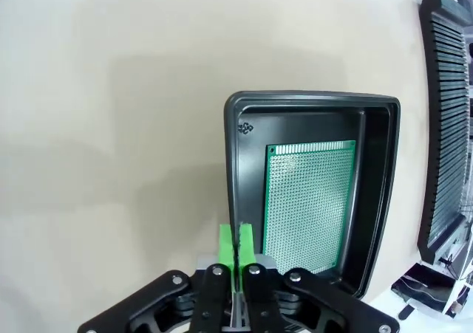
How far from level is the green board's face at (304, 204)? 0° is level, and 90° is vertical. 6 deg
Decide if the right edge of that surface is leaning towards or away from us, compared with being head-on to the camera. away
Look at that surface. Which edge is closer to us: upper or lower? upper
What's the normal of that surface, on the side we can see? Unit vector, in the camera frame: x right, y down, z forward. (0.32, 0.26, -0.91)
